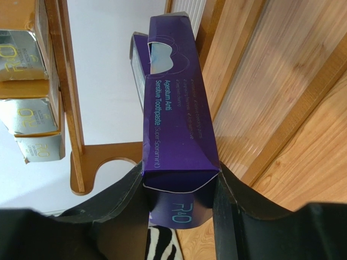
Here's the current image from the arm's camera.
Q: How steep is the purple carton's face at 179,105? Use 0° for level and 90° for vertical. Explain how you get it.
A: Normal (right, down, forward): (0.00, -0.69, -0.72)
Up: (-0.95, 0.09, -0.28)
Result: 82°
